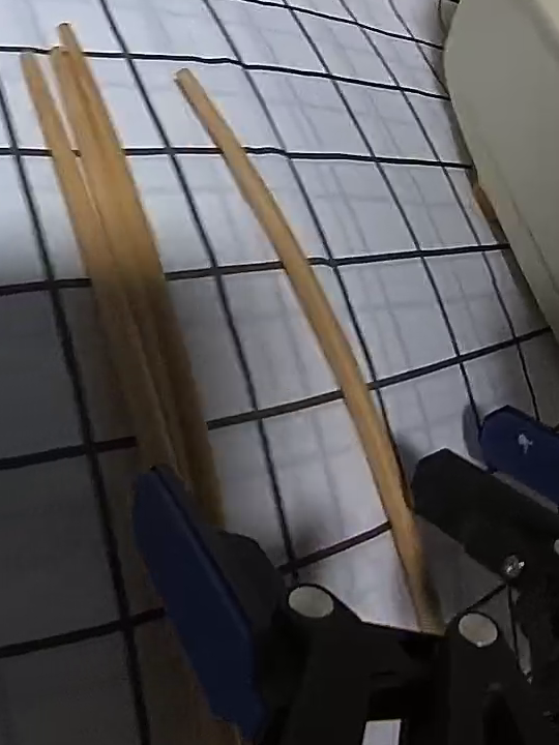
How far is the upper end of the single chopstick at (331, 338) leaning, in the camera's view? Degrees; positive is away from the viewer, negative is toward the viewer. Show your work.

Ends: upper (180, 70); lower (431, 626)
Axis, lower to upper (right, down, forward): [-0.42, -0.90, 0.06]
Result: 5

